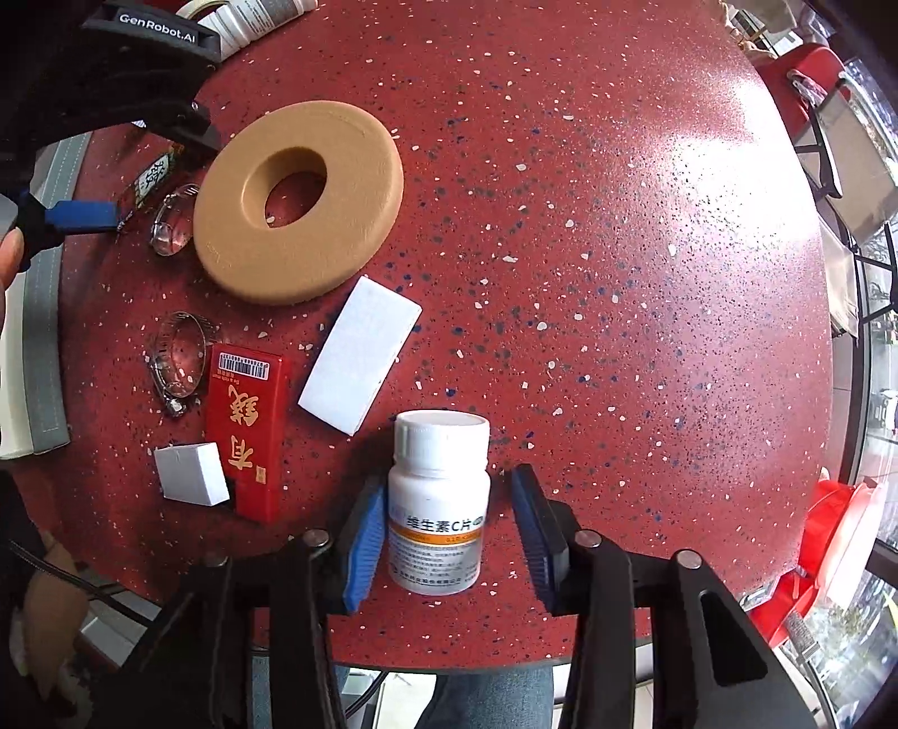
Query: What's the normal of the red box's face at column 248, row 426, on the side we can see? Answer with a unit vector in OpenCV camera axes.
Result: [0.02, 0.04, -1.00]
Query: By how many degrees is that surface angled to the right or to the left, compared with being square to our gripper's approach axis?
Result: 2° right
